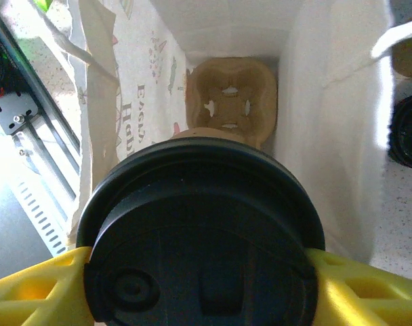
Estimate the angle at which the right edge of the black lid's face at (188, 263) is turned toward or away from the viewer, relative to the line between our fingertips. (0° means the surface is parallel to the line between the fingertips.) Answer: toward by 3°
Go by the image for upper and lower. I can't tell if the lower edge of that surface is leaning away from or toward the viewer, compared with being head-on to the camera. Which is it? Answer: away
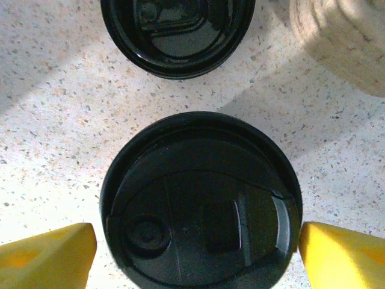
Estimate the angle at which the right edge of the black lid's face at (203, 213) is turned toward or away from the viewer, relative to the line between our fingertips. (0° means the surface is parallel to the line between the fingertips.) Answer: 0°
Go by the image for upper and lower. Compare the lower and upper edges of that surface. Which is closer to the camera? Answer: upper
